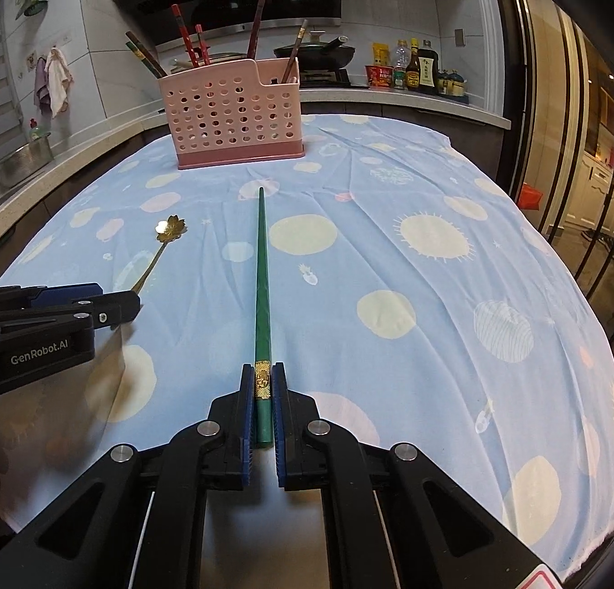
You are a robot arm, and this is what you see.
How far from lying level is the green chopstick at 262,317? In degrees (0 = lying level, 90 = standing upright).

3°

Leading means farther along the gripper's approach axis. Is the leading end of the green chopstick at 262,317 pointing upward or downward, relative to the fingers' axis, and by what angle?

Upward by 30°

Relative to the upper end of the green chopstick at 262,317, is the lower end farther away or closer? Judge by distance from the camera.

Closer

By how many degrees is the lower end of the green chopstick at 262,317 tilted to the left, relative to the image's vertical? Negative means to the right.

0

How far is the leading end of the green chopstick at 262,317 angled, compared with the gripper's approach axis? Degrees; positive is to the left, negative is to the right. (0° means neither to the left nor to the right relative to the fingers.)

1

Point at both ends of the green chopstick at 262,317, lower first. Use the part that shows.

263,446 and 262,187

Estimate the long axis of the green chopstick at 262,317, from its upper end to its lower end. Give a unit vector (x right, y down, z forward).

(0.12, 0.68, -0.73)

